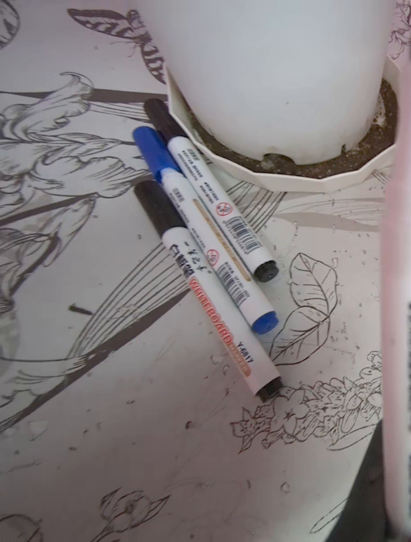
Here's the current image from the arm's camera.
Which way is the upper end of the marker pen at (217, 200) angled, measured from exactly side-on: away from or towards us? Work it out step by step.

Ends: upper (148, 99); lower (270, 279)
Axis, lower to upper (right, down, forward): [-0.42, -0.76, 0.50]
Result: away from us

